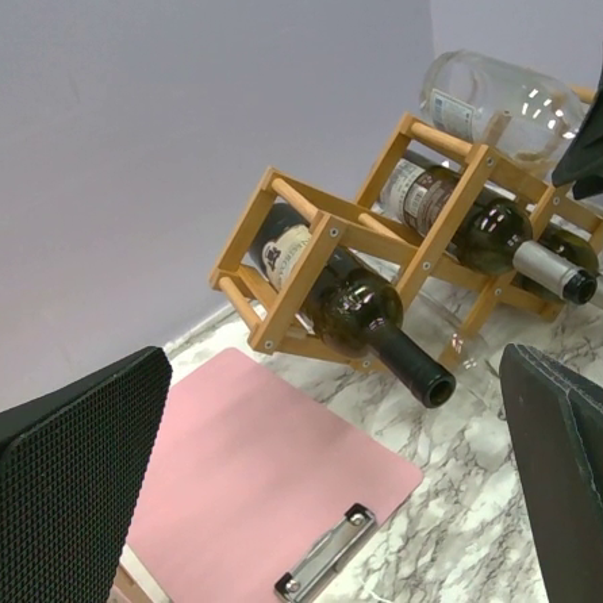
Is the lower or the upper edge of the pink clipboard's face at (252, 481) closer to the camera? The lower edge.
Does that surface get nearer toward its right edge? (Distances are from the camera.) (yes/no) Yes.
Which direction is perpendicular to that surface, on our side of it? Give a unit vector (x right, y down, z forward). x=-0.24, y=-0.78, z=-0.58
